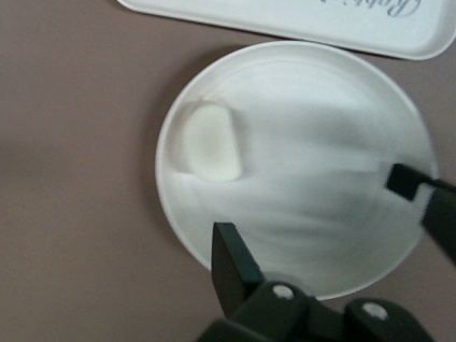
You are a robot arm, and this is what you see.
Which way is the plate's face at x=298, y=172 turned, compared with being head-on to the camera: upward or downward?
downward

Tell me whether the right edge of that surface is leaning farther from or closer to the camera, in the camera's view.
farther from the camera

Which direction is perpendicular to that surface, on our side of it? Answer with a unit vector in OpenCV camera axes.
(0.25, 0.30, -0.92)

